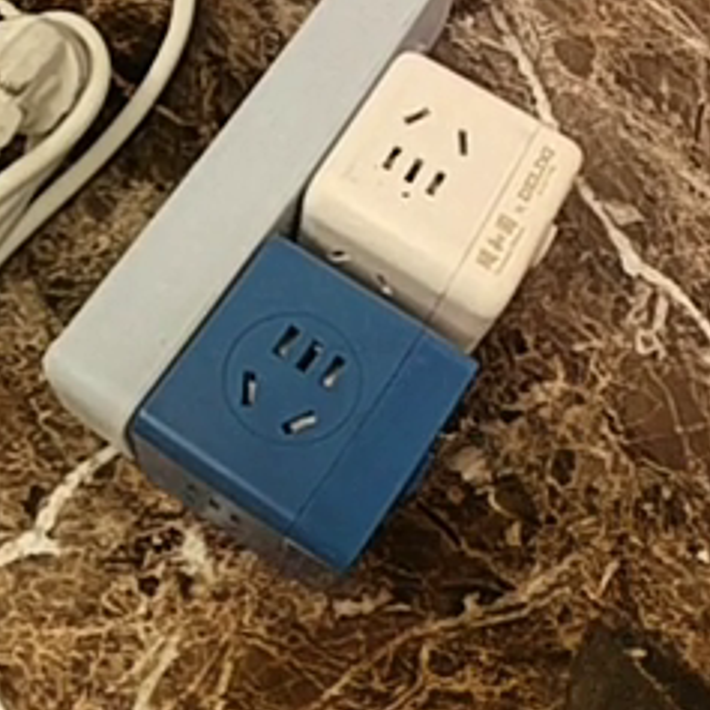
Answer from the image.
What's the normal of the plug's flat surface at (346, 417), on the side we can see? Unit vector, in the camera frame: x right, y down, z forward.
x=0.12, y=-0.32, z=-0.94
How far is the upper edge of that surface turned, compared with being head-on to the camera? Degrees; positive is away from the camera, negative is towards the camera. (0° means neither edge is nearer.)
15
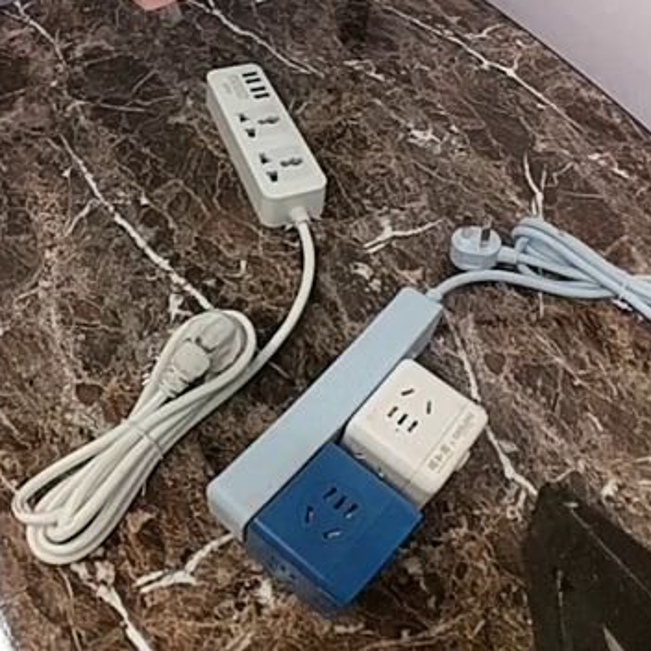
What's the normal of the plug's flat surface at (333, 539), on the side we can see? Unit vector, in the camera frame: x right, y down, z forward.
x=0.12, y=-0.56, z=-0.82
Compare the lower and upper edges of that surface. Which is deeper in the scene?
the upper edge
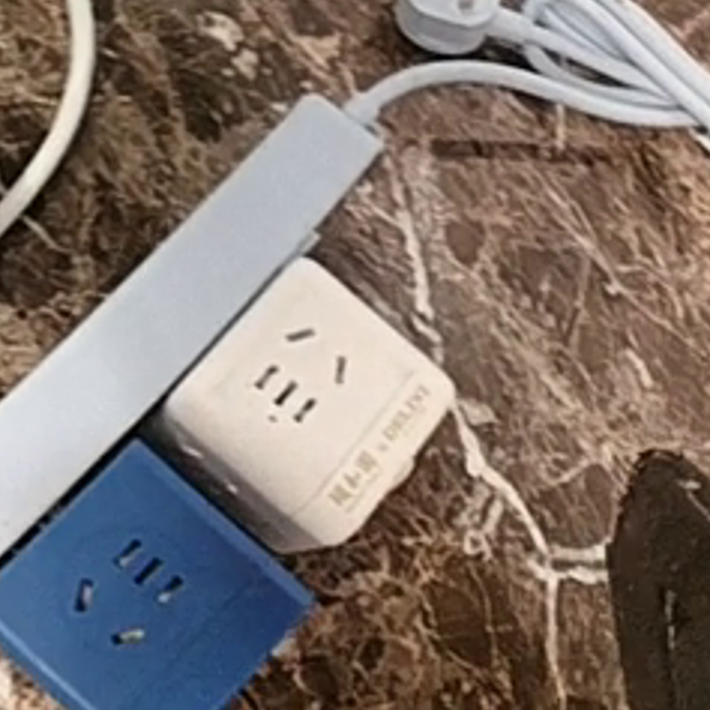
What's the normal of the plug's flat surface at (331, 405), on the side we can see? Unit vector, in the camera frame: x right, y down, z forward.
x=0.33, y=-0.25, z=-0.91
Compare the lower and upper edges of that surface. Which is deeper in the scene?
the upper edge
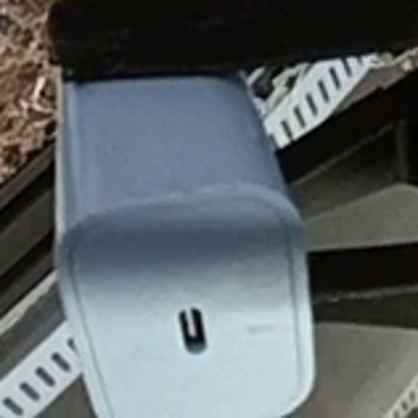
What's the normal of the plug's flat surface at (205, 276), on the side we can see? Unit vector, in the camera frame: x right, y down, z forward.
x=0.15, y=0.61, z=-0.77
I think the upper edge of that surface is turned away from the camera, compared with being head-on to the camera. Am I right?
no
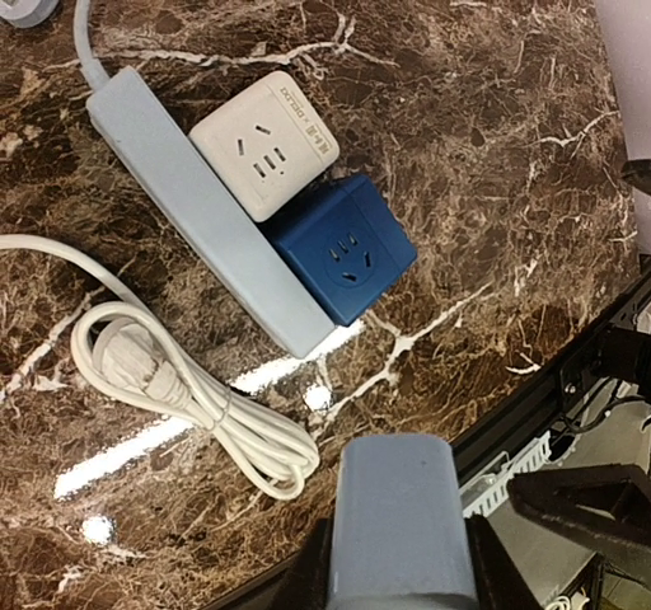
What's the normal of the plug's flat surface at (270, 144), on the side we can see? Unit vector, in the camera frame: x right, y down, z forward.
x=0.41, y=0.15, z=-0.90
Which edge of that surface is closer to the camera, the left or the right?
the left edge
